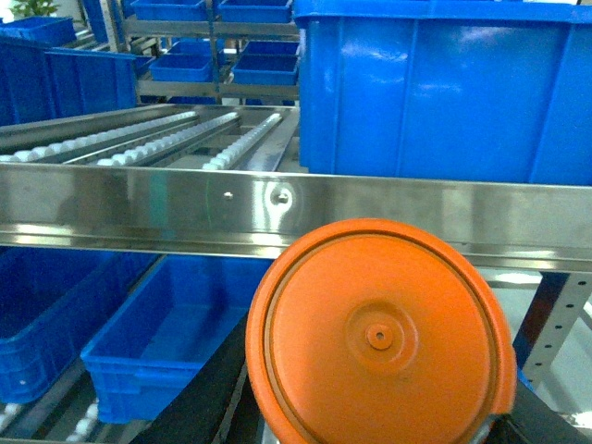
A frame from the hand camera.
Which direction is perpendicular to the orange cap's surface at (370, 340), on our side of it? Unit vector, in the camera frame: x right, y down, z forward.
x=-0.02, y=-0.19, z=-0.98
